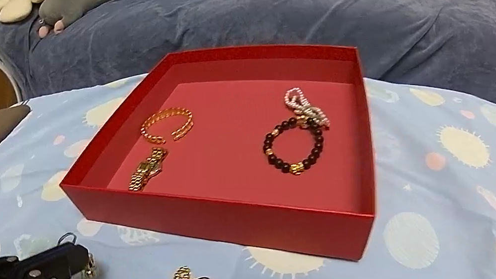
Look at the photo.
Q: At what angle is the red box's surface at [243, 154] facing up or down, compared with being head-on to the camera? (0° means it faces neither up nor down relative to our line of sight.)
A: 48 degrees up
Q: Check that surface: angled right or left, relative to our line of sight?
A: Left
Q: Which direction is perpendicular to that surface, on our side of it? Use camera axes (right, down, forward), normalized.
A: x=-0.14, y=-0.76, z=-0.63
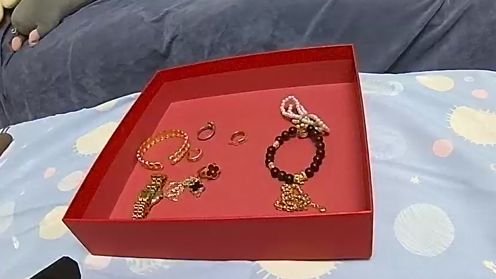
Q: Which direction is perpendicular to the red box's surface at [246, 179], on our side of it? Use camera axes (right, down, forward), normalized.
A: x=-0.23, y=-0.77, z=-0.59
